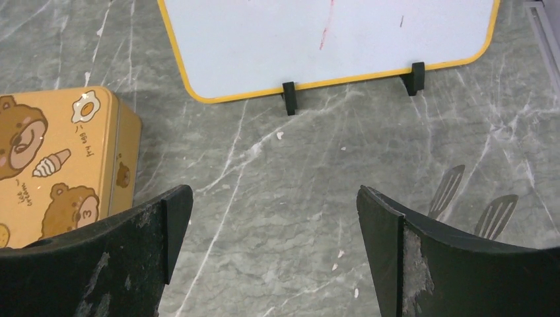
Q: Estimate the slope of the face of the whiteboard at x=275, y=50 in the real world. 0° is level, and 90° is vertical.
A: 52°
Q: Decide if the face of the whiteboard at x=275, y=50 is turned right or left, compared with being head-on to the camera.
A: right
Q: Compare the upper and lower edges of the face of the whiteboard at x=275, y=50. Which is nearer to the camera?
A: upper
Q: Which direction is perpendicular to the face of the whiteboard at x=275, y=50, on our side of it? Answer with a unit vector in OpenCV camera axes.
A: x=0.16, y=0.52, z=-0.84
